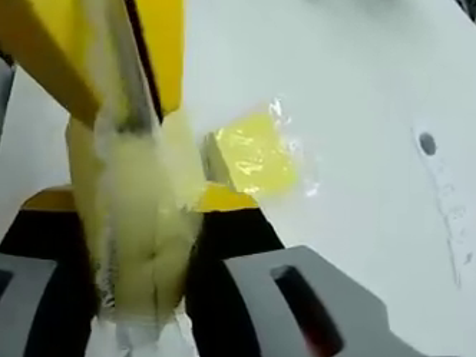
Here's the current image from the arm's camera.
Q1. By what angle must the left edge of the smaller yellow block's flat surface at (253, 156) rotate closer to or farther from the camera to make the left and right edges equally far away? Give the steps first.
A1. Normal (right, down, forward): [0.26, -0.35, -0.90]
Result: turn it farther from the camera by 19 degrees

